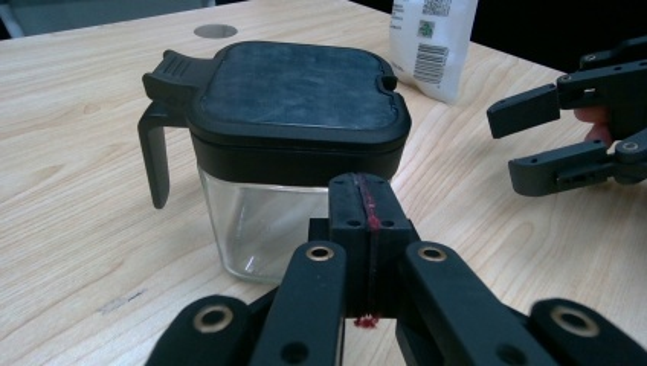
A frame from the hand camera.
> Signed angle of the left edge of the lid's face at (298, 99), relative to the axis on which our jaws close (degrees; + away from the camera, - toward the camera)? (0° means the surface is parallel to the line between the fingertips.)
-6
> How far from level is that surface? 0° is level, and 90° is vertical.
3 degrees
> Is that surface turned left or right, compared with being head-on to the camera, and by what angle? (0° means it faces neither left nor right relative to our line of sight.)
6 degrees right
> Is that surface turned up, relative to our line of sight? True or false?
True
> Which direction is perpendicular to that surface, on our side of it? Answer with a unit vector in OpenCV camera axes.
x=0.10, y=-0.69, z=-0.72
